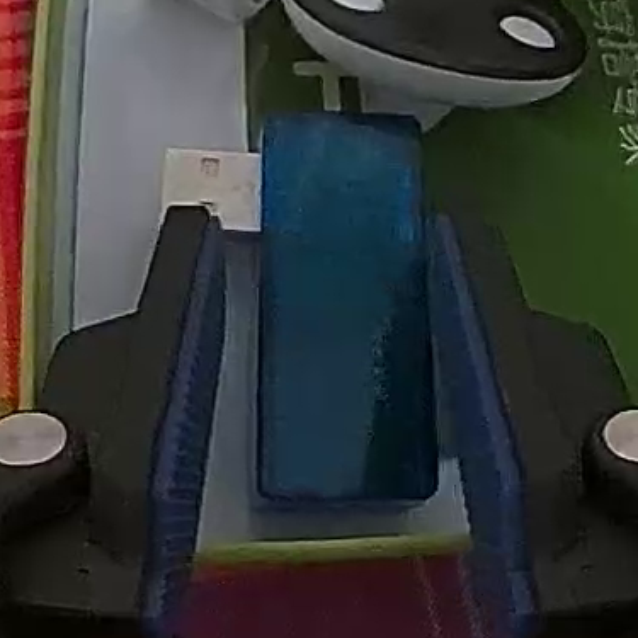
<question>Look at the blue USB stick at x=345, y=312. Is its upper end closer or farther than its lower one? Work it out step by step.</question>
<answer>Ends: upper x=342, y=114; lower x=348, y=508
Axis, lower to upper (right, down, forward): (0.00, -0.95, 0.31)
Result: Farther</answer>
